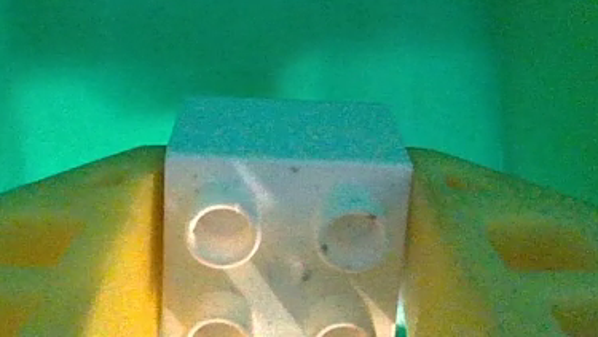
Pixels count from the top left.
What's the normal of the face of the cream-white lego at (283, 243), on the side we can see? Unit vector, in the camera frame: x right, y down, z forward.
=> [0.04, 0.38, -0.92]
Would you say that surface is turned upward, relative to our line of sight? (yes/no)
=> no
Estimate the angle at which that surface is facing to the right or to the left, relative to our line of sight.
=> 1° right
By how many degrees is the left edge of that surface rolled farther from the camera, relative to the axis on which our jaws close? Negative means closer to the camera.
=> -2
